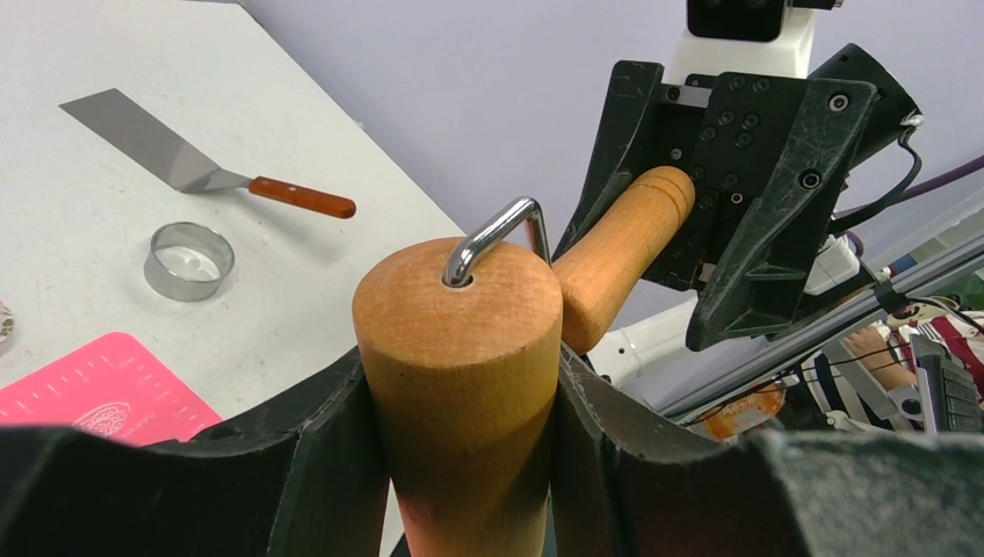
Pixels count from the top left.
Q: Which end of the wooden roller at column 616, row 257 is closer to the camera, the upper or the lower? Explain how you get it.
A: Ends: lower column 561, row 341; upper column 675, row 167
Axis, upper to lower (right, down, forward): x=-0.49, y=0.52, z=-0.70
Result: Lower.
